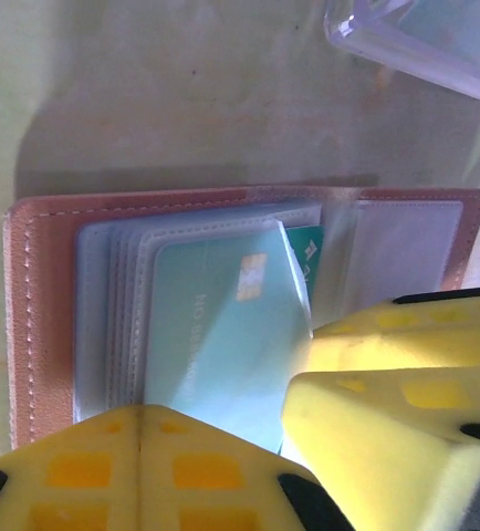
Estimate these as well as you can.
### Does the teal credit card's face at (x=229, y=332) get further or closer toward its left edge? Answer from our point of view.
Closer

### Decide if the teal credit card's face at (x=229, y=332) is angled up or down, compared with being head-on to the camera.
Down

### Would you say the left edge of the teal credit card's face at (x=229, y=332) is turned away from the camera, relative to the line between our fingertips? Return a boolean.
False

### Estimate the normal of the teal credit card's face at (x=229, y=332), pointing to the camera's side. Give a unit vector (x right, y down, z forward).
(0.67, 0.28, -0.69)

